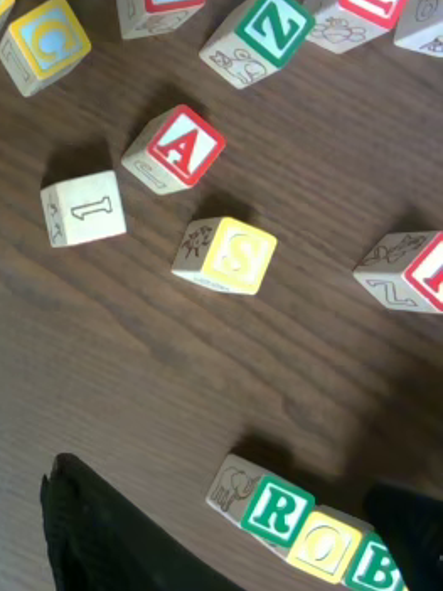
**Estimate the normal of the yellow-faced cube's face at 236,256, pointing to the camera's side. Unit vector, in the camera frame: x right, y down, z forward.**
[0.50, 0.09, -0.86]

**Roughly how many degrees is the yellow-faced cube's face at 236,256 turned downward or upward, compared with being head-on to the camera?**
2° downward

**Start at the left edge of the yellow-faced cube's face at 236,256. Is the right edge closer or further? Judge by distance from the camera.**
Further

